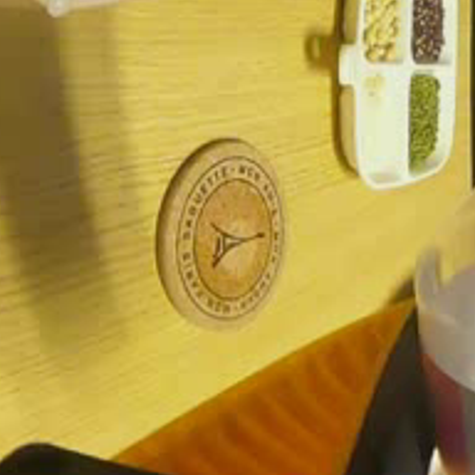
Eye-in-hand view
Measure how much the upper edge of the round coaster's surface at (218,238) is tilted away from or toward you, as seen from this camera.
toward by 8°
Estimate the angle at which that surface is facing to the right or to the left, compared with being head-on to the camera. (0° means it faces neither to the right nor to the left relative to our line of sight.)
right by 49°
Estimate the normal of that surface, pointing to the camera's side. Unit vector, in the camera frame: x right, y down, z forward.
[0.77, 0.09, -0.63]
